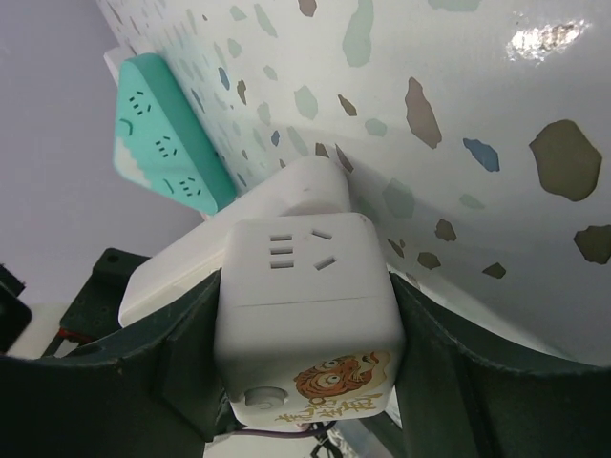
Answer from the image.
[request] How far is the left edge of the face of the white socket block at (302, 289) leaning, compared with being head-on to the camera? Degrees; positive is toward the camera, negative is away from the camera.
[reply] -4
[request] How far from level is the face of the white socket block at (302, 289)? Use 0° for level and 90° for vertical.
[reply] 86°
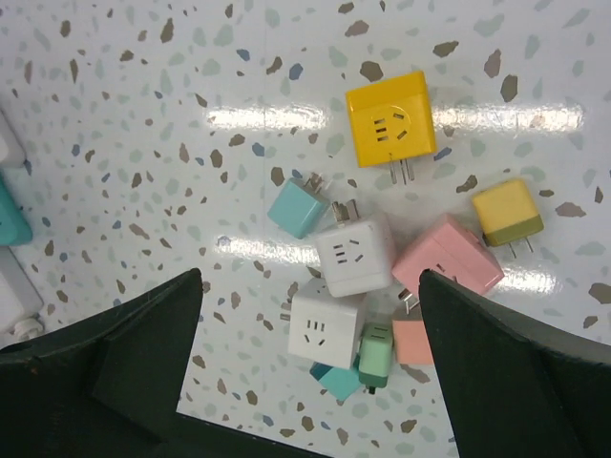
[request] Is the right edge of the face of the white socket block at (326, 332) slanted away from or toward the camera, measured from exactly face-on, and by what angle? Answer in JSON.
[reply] {"direction": "toward", "degrees": 18}
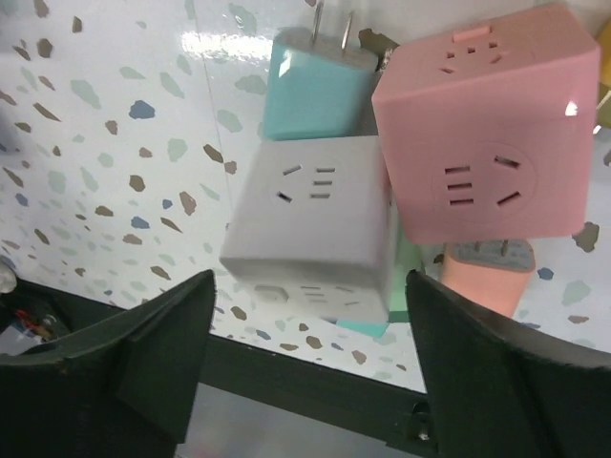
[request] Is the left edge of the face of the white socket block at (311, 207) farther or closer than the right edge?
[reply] farther
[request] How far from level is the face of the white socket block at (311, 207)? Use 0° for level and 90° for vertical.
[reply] 74°
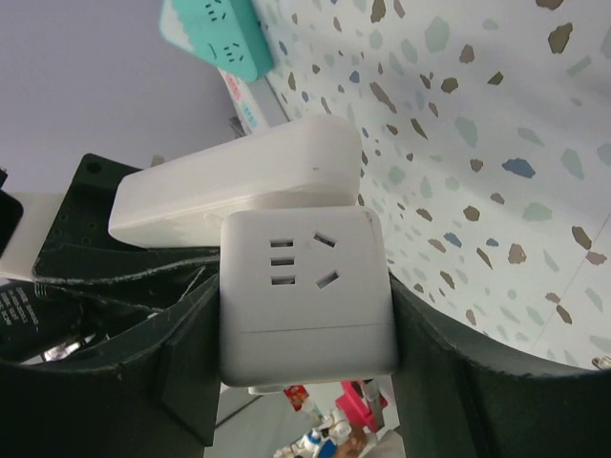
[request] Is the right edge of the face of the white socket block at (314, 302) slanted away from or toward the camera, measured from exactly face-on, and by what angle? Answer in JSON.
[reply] {"direction": "away", "degrees": 1}
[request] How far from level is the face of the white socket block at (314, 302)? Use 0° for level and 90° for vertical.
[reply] 90°
